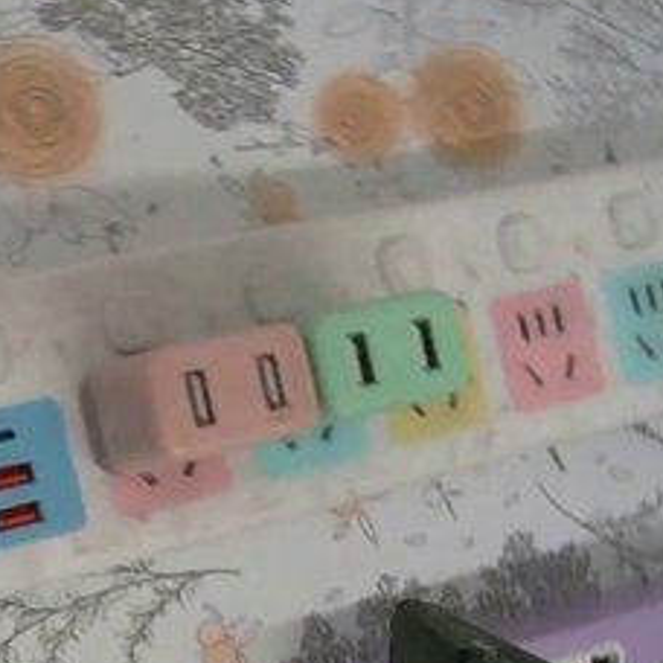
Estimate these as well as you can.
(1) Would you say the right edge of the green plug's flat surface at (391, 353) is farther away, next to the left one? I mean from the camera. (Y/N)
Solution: Y
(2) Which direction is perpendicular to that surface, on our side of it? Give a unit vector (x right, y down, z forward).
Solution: x=0.53, y=-0.15, z=-0.84
